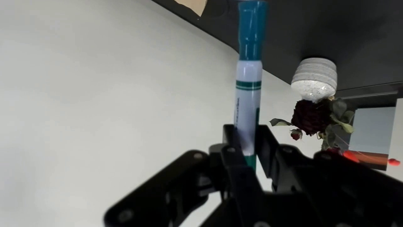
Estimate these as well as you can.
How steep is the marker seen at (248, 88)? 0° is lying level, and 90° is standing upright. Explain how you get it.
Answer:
Ends: lower (244, 168); upper (253, 0)
Axis, upper to lower (right, down, forward): (0.00, 0.96, 0.27)
Up: (-0.30, 0.93, -0.19)
Result: 58°.
